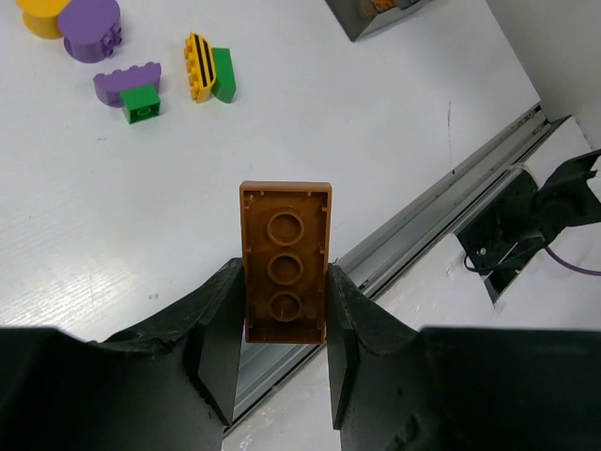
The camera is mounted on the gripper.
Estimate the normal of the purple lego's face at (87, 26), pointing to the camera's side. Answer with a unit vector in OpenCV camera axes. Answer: (0.40, -0.14, -0.90)
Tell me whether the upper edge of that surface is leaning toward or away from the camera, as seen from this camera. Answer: Away from the camera
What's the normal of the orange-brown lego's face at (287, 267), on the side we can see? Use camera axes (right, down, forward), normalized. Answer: (0.03, 0.27, -0.96)
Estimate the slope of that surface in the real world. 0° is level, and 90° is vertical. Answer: 34 deg
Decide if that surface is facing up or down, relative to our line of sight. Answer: Down
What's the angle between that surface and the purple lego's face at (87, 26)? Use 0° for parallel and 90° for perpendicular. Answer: 33 deg
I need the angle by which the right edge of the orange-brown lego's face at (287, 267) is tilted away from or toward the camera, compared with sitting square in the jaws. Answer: 2 deg away from the camera
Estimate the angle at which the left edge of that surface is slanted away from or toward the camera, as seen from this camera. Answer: 0 deg
